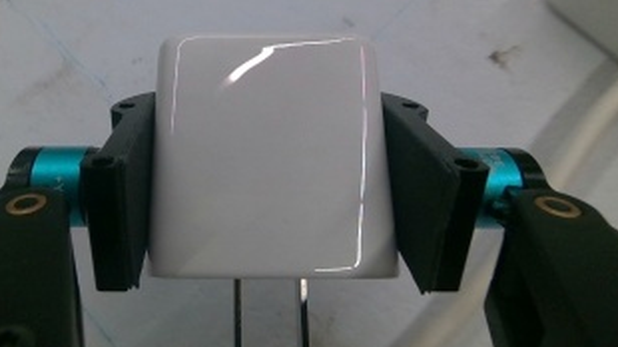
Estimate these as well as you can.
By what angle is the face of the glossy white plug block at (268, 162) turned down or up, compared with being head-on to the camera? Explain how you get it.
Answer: Normal (right, down, forward): x=0.15, y=-0.11, z=-0.98
Result: 8° up
